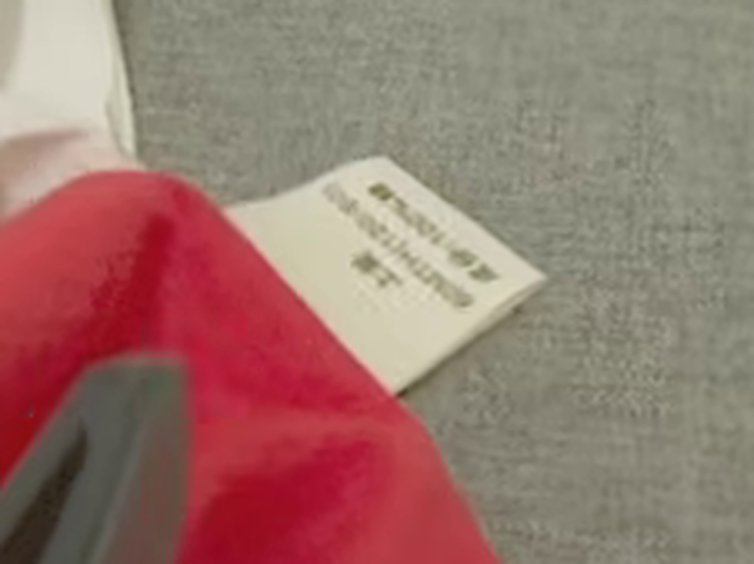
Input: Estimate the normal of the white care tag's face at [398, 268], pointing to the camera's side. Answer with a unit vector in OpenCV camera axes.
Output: (-0.04, -0.73, -0.68)
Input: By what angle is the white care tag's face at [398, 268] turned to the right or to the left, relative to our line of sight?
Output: left by 3 degrees
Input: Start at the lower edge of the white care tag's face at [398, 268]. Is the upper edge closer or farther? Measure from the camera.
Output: farther
